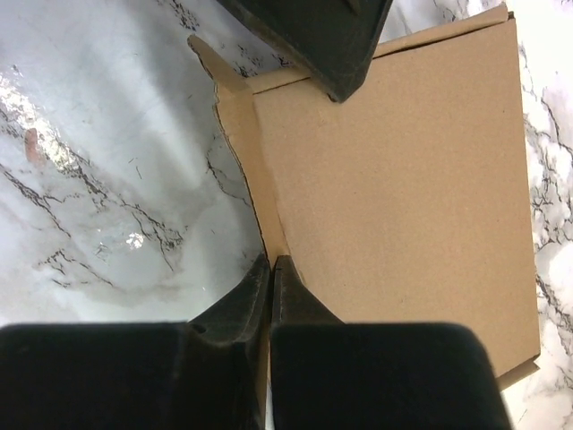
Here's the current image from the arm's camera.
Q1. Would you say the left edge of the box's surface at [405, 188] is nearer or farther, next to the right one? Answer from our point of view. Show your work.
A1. Normal (right, down, forward): [0.25, 0.23, -0.94]
Result: nearer

